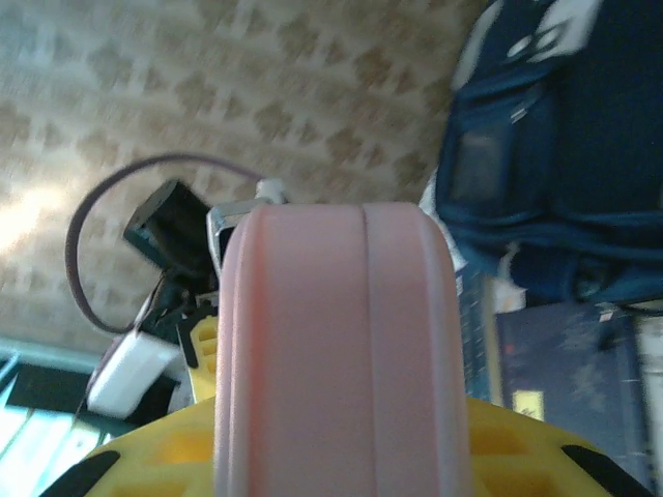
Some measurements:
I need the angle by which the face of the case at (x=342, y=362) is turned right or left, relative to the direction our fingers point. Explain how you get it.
Normal (right, down, forward): [0.05, -0.25, -0.97]
Fingers: [0.00, -0.42, 0.91]
Result: right by 4°

